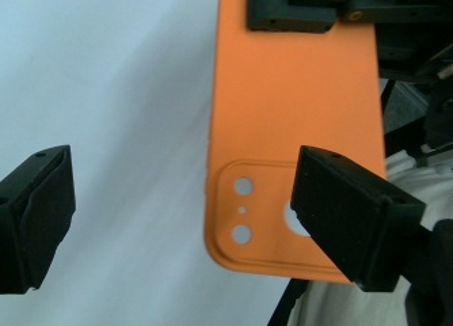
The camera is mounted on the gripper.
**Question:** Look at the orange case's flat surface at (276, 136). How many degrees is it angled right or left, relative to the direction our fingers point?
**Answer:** left by 4 degrees

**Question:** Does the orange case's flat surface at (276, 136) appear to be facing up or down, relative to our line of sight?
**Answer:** up

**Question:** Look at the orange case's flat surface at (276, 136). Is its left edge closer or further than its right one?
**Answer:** closer

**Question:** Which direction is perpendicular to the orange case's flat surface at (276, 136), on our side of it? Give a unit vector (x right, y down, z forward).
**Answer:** (0.14, -0.24, -0.96)

